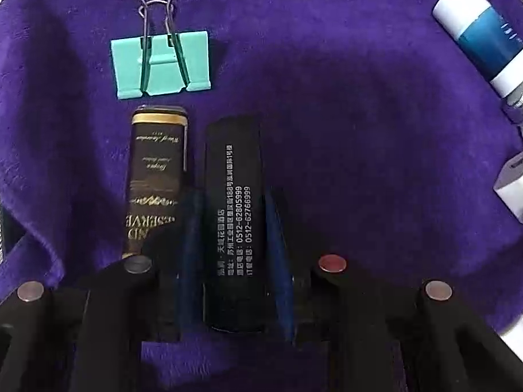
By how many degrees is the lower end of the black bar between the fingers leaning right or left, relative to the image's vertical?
0 degrees

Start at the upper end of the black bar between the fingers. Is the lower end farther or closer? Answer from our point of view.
Closer

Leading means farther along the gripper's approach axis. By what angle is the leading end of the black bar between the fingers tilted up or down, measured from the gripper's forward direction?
44 degrees up

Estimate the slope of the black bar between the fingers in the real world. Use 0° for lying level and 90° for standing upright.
1 degree

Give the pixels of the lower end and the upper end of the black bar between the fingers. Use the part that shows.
(235, 333) and (233, 116)

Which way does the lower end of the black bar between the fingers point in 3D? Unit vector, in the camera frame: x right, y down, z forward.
x=0.04, y=0.96, z=-0.27

